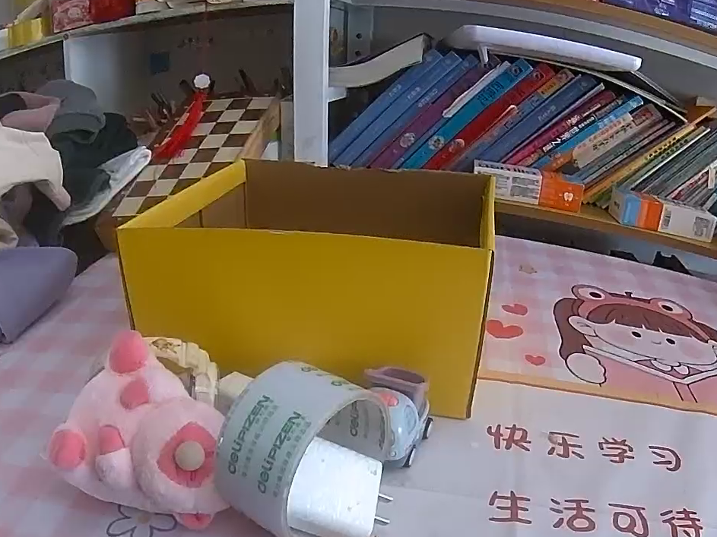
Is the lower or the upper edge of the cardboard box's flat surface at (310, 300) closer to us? The upper edge.
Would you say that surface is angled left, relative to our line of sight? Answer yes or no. Yes.
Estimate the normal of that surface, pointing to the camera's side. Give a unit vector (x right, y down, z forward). (-0.21, 0.37, -0.90)
